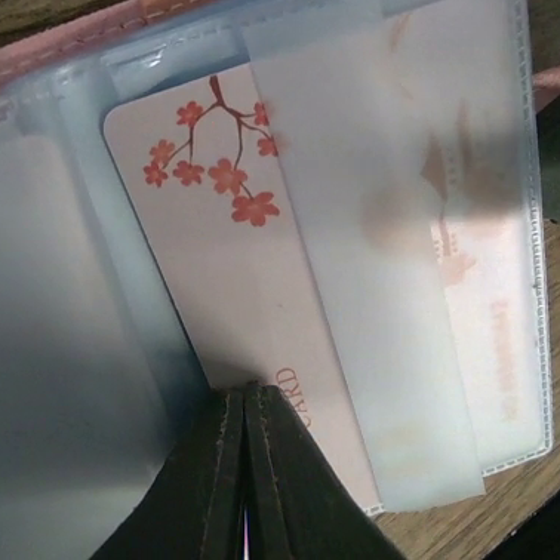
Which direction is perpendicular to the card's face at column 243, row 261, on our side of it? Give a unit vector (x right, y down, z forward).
[0.34, 0.45, -0.82]

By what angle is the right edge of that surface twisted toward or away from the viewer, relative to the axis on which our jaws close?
away by 17°

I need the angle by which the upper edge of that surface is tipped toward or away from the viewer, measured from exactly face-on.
toward by 26°

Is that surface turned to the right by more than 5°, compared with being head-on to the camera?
yes

